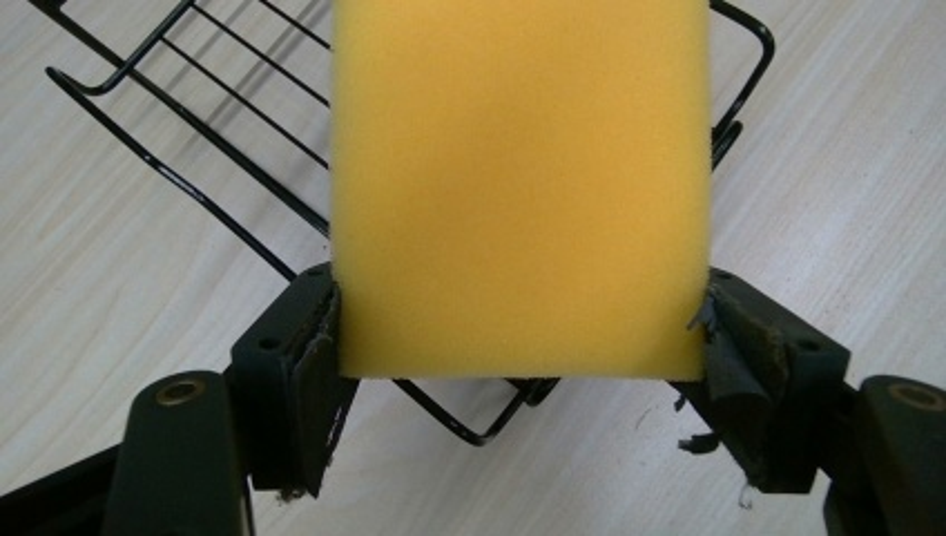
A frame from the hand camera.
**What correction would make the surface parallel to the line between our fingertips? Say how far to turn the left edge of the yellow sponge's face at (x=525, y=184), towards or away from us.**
Turn it towards us by 1 deg.

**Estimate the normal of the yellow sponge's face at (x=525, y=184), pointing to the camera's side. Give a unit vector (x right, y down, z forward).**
(-0.02, 0.02, -1.00)

